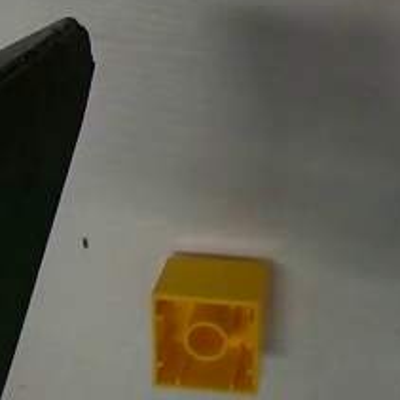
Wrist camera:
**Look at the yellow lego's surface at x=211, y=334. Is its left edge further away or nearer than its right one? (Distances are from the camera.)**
further away

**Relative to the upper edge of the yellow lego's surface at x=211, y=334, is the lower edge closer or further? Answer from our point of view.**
further

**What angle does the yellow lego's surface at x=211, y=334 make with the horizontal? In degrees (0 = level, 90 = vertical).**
7°

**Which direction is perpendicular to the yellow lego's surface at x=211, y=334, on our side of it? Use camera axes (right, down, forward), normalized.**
(-0.32, 0.46, -0.83)

